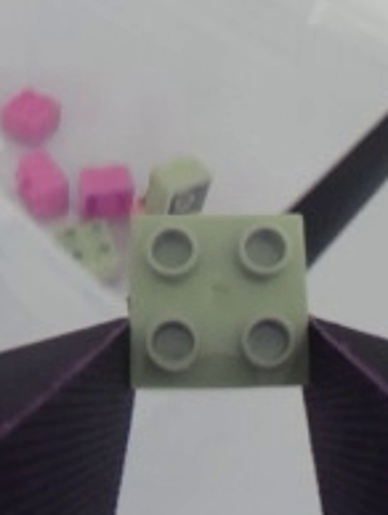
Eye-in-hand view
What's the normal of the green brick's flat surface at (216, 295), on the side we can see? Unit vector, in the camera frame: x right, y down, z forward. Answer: [-0.05, -0.12, -0.99]
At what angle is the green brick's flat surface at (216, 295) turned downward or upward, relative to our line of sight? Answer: 3° upward.
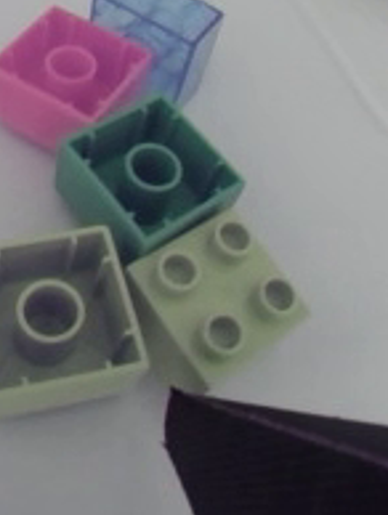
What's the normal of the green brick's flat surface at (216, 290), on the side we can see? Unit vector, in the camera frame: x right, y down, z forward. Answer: [0.25, -0.47, -0.85]
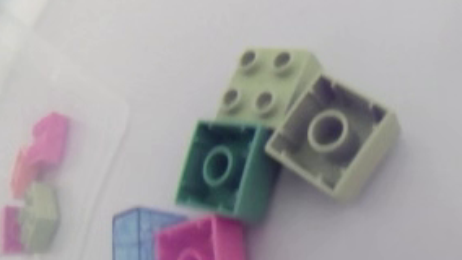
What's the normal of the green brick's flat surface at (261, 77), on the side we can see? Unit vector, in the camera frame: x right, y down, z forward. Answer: [-0.54, -0.33, -0.77]
